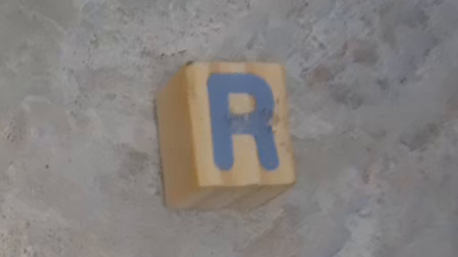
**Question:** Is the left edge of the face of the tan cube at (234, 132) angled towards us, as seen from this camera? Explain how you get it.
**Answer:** Normal (right, down, forward): (0.56, -0.42, -0.72)
Result: Yes

